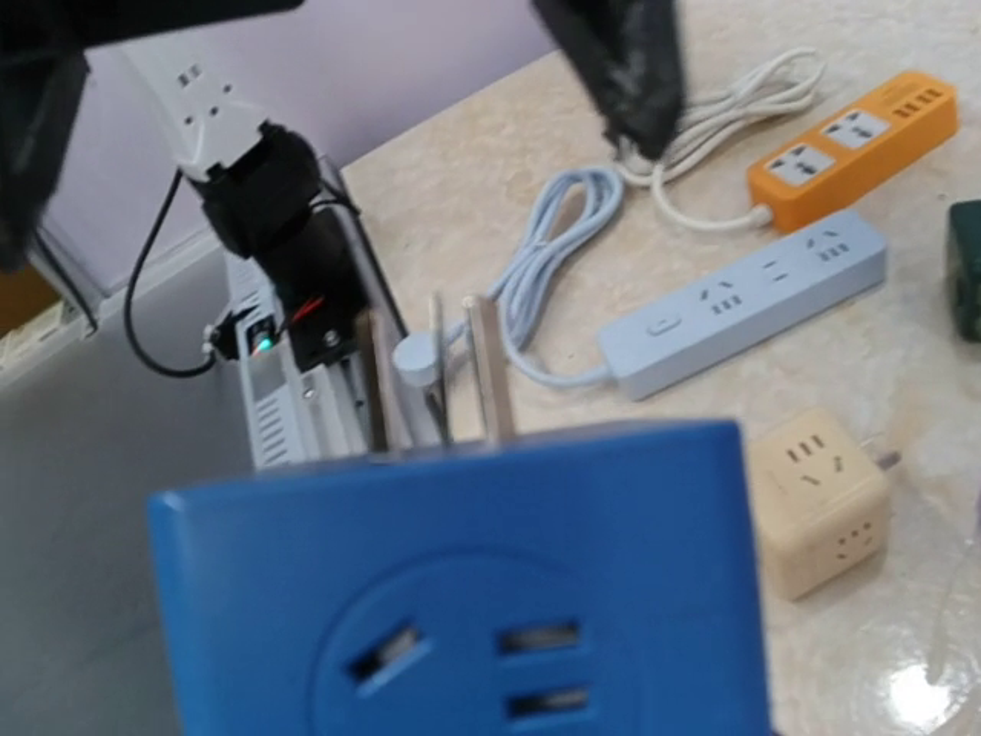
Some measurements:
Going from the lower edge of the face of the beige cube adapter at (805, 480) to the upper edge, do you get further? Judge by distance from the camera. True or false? True
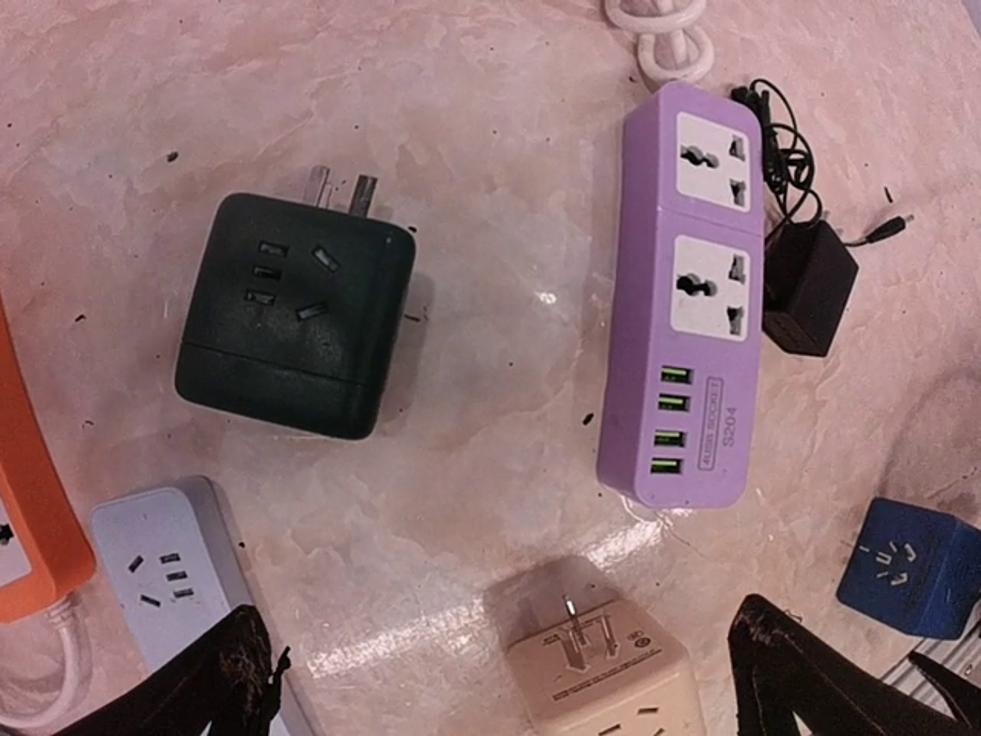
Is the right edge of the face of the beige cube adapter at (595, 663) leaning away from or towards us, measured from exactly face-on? Towards us
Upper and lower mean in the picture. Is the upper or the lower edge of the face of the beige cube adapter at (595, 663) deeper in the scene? The upper edge
